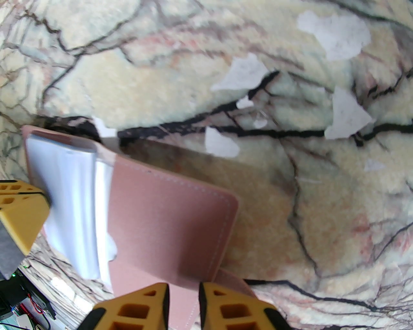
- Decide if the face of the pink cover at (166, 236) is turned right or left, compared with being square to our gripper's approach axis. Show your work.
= Normal (right, down, forward): [-0.32, 0.19, -0.93]
Fingers: [-0.08, -0.45, 0.89]
Result: left
